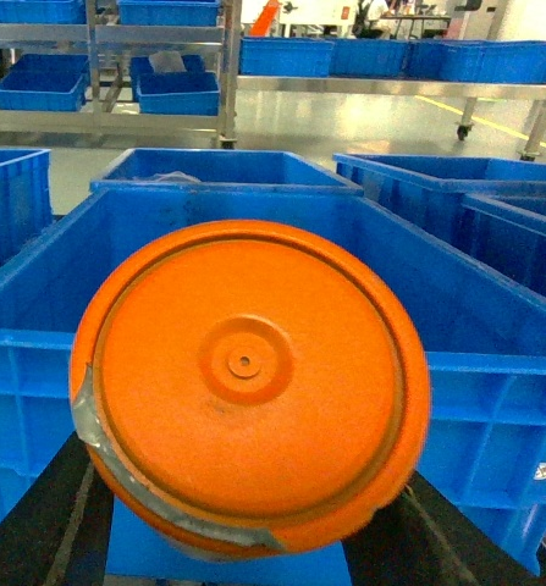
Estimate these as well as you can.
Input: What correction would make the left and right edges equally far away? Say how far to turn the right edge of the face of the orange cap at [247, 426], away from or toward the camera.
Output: Turn it 7 degrees toward the camera.
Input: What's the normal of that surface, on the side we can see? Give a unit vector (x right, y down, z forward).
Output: [0.17, -0.23, -0.96]
